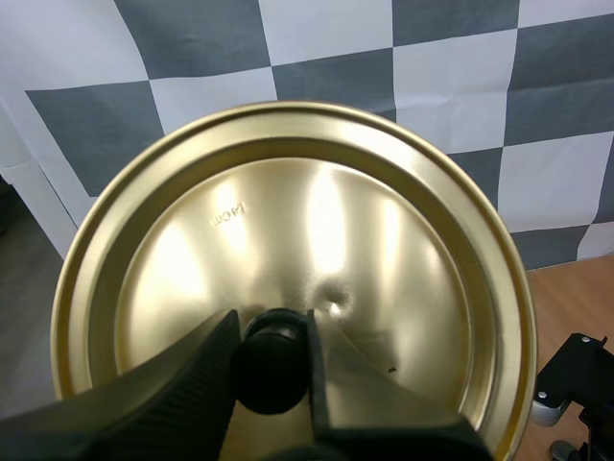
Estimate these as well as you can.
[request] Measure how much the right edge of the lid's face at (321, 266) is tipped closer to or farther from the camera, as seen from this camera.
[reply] closer by 2°
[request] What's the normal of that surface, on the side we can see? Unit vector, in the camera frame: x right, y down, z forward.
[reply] [-0.07, -0.05, -1.00]
